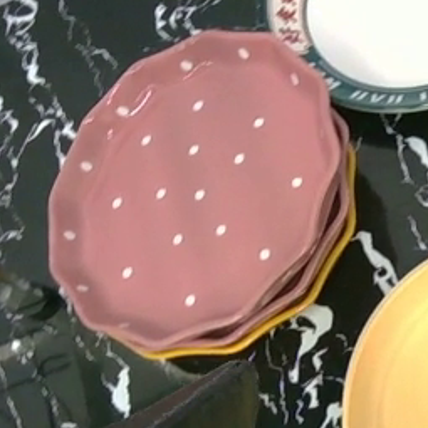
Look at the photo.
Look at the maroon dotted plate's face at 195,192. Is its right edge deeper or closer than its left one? closer
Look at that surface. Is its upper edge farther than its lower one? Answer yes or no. yes
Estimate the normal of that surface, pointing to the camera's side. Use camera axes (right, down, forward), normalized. (-0.57, -0.36, -0.74)
